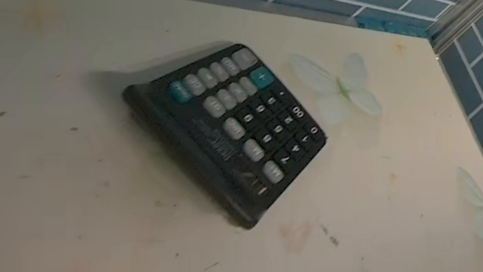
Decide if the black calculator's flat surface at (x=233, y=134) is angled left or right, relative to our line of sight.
right

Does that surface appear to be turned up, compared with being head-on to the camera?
yes

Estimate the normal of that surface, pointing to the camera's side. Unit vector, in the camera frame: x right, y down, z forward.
x=0.60, y=-0.56, z=-0.58

